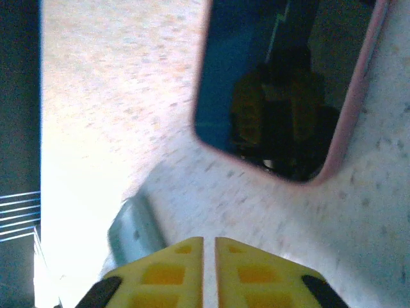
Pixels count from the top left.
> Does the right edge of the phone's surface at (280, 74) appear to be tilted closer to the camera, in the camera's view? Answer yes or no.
yes
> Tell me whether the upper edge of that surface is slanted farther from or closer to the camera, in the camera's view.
farther
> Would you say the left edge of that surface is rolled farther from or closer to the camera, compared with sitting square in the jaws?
farther
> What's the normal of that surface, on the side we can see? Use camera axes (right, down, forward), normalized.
[-0.67, -0.08, -0.74]
